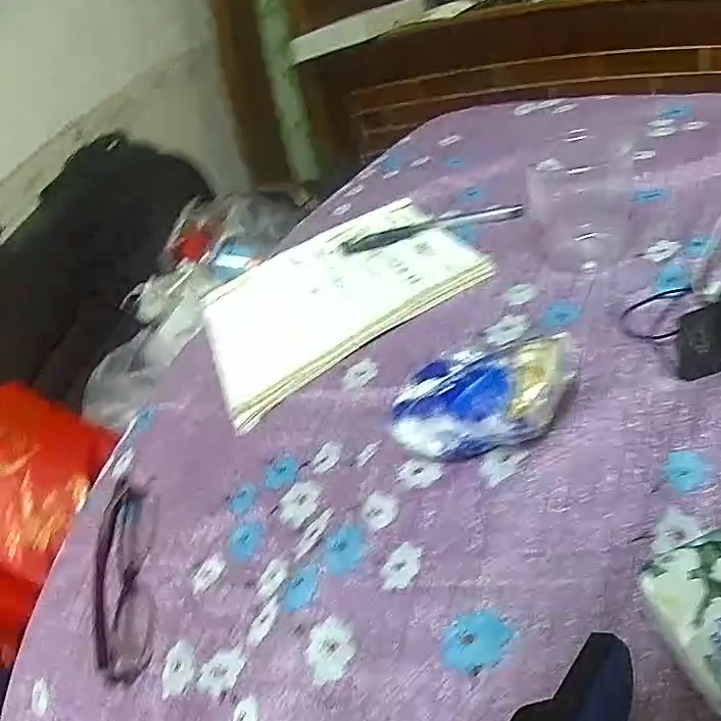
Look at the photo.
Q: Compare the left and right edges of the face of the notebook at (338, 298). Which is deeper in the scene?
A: the left edge
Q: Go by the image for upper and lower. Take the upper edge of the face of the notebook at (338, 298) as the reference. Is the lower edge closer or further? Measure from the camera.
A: closer
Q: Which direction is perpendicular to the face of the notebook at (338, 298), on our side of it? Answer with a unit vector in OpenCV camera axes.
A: [-0.33, -0.77, -0.54]
